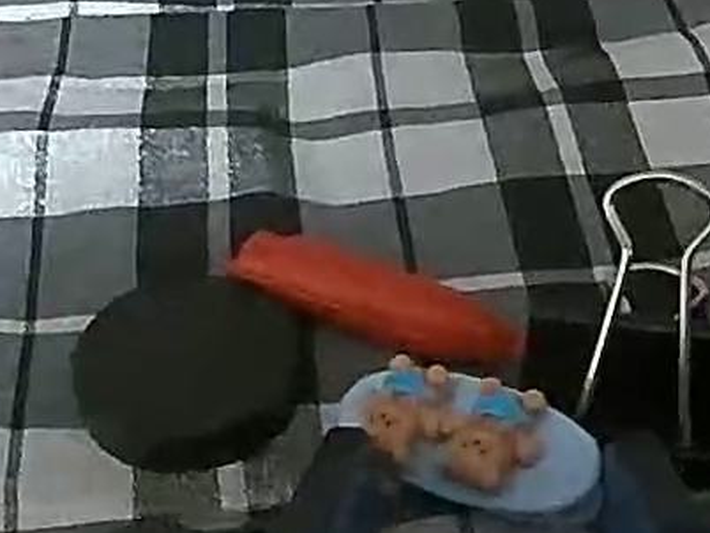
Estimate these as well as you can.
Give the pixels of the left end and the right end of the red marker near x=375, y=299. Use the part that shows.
x=234, y=244 and x=517, y=353
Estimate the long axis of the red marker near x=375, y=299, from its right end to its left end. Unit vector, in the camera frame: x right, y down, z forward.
[-0.88, -0.33, 0.33]
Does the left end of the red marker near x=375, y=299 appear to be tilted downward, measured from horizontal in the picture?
No.
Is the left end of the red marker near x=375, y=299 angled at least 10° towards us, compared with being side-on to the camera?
No.
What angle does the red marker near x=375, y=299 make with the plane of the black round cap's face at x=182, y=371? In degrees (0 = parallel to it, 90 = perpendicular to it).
5°.
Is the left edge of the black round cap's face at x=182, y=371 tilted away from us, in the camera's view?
Yes.
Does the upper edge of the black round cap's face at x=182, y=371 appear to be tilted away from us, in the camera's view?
Yes.
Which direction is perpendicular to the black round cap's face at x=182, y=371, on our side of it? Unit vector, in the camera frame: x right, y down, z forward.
[-0.07, -0.74, -0.67]
